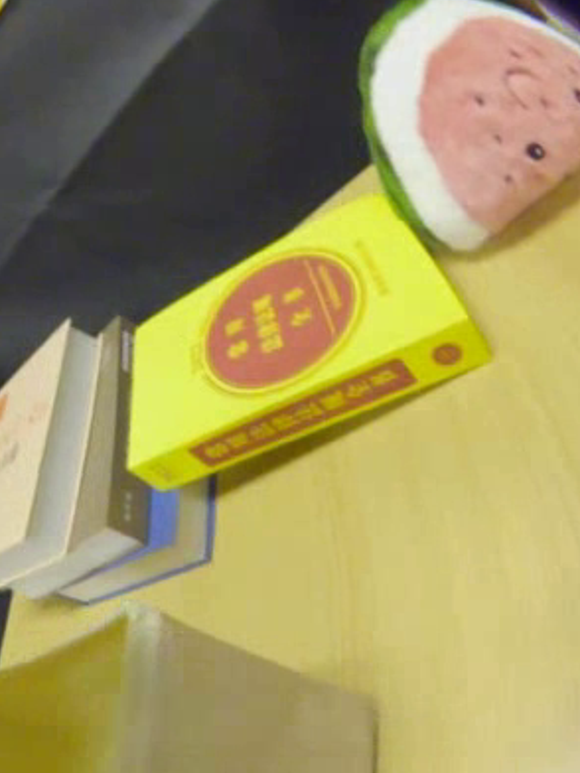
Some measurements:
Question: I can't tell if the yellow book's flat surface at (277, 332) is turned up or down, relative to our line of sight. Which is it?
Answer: up

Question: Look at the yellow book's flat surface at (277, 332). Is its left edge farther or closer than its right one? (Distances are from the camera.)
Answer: farther

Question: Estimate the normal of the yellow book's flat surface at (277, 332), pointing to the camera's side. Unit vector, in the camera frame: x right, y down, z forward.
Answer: x=-0.50, y=-0.55, z=-0.67

